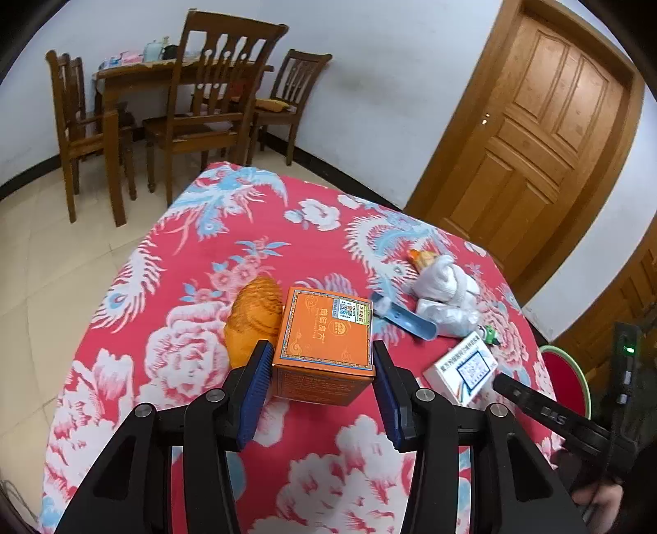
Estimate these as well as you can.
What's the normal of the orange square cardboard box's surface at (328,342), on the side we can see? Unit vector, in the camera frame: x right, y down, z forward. x=0.14, y=-0.67, z=-0.73
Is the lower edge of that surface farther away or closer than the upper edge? closer
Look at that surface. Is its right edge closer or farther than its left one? farther
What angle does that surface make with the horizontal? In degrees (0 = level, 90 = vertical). 12°
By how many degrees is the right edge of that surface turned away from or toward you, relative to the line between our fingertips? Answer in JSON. {"direction": "away", "degrees": 6}
